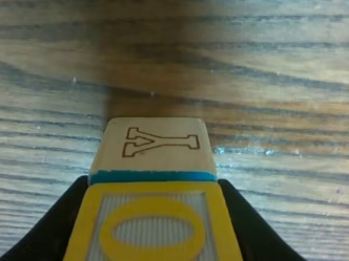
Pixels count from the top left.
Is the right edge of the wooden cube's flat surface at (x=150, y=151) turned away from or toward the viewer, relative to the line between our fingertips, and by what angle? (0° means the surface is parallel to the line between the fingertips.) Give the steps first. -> Normal (right, down, forward): [0.02, -0.89, -0.46]
Line between the fingertips: [1.00, 0.00, 0.02]
Result: 0°
